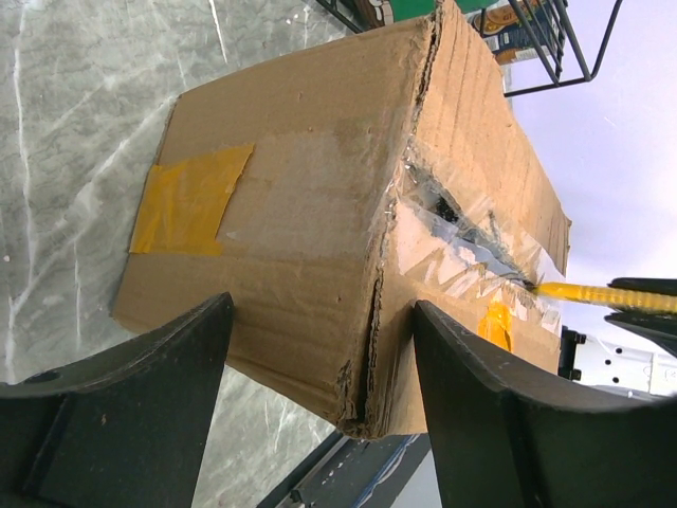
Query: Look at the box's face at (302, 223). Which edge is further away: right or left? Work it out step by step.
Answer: Normal (right, down, forward): [-0.62, -0.25, -0.74]
Result: Left
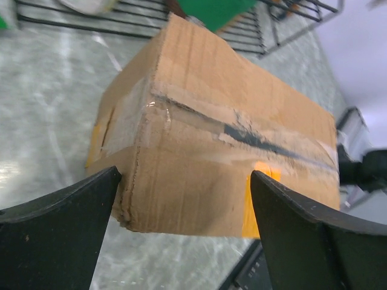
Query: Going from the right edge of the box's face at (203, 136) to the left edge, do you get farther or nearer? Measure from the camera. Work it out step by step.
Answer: Normal (right, down, forward): [0.55, -0.14, -0.82]
Result: Nearer
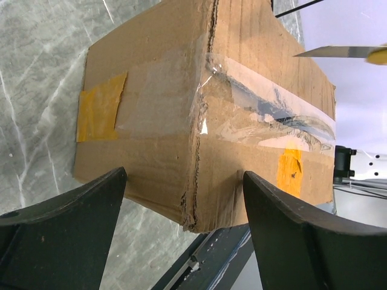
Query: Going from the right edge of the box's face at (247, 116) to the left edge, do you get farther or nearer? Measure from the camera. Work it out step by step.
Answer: Normal (right, down, forward): [0.70, 0.04, -0.71]
Result: Nearer
